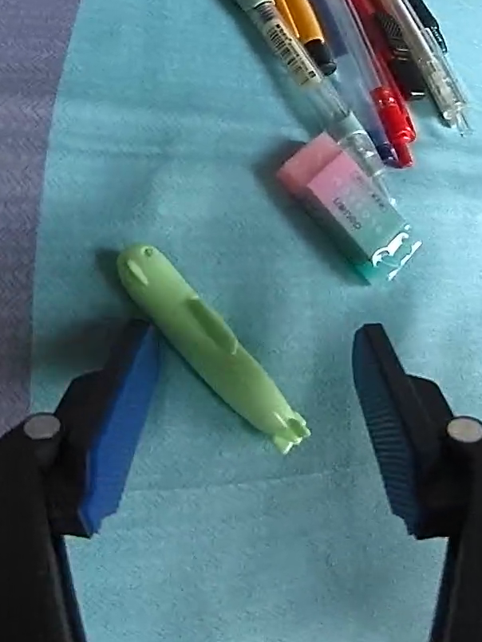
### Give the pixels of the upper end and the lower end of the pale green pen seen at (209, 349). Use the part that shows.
(125, 249) and (298, 445)

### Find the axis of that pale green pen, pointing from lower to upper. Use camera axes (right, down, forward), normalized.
[-0.66, -0.75, -0.04]

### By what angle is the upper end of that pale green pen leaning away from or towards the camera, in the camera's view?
2° towards

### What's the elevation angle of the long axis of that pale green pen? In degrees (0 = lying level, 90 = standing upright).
2°

